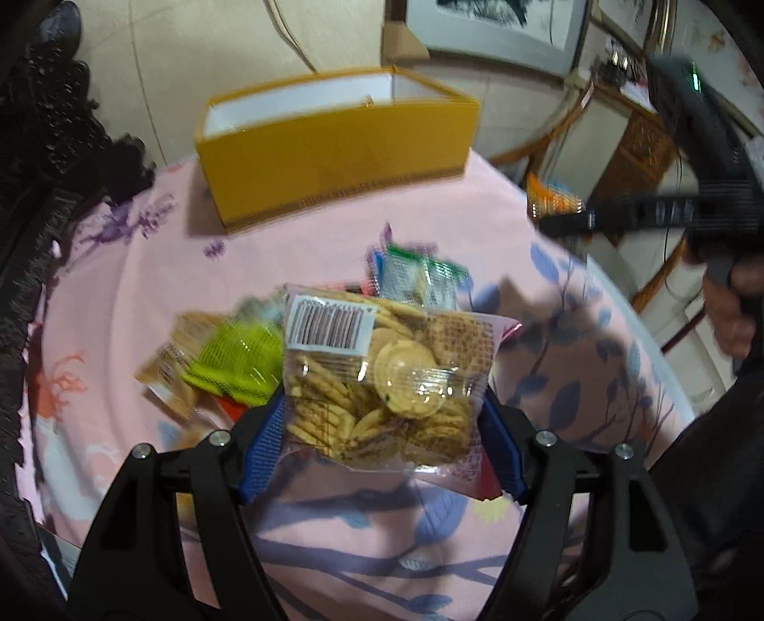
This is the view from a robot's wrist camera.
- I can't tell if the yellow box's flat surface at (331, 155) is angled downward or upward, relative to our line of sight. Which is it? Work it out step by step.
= Normal (right, down, forward): [0.42, 0.78, -0.46]
Result: Down.
